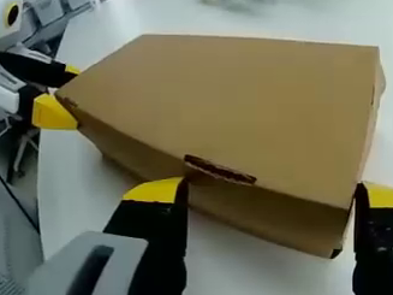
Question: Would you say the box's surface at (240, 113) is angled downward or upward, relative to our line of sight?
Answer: up

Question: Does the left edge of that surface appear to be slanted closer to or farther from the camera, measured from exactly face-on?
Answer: farther

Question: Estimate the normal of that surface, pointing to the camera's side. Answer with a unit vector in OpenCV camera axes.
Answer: x=-0.31, y=-0.67, z=-0.68

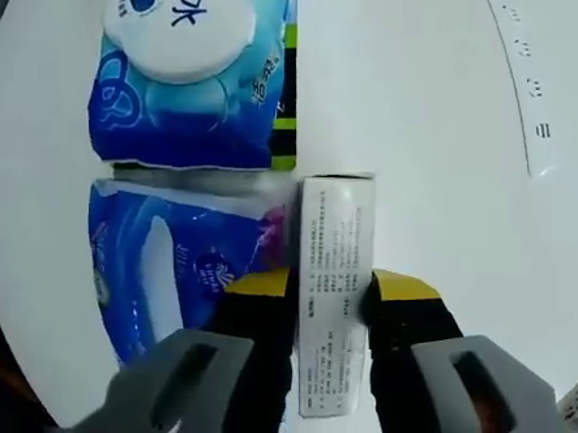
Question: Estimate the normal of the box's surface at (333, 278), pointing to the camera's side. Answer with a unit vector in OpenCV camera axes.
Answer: x=0.00, y=0.06, z=-1.00

